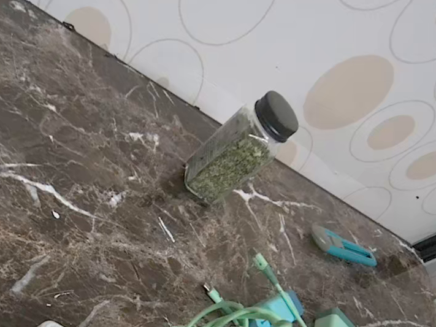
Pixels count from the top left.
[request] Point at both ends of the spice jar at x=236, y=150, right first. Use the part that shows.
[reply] x=289, y=103 and x=190, y=191
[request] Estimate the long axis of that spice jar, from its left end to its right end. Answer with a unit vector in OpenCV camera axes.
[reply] [0.69, -0.57, -0.44]
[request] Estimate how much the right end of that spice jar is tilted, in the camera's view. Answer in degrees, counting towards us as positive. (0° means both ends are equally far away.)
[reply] 24
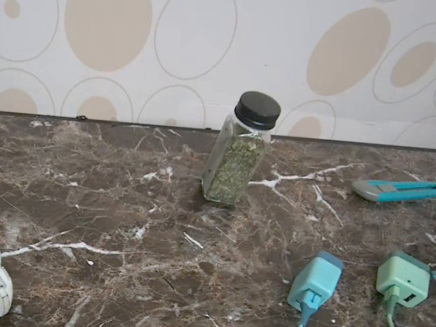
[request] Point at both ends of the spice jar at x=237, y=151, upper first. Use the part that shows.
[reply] x=262, y=93 and x=215, y=203
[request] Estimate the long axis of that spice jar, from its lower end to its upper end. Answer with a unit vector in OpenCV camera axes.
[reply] [0.31, -0.80, -0.51]
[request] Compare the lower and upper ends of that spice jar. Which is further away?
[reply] The lower end.
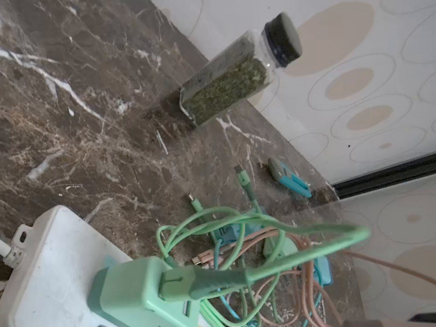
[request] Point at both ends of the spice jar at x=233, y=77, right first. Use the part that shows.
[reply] x=296, y=31 and x=183, y=113
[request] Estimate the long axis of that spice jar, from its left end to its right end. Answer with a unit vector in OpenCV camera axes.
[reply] [0.84, -0.39, -0.37]
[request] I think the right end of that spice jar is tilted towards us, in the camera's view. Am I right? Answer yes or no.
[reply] Yes.
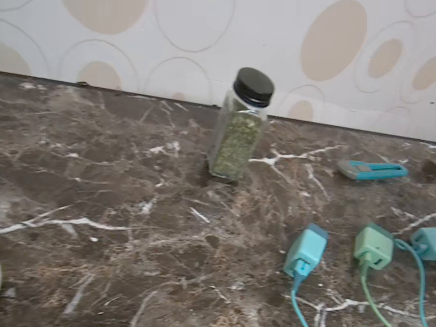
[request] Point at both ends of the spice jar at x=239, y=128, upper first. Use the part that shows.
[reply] x=258, y=70 and x=222, y=179
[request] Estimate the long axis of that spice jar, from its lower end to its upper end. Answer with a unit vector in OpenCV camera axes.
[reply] [0.28, -0.79, -0.55]
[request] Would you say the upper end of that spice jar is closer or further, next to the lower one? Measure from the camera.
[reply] Closer.
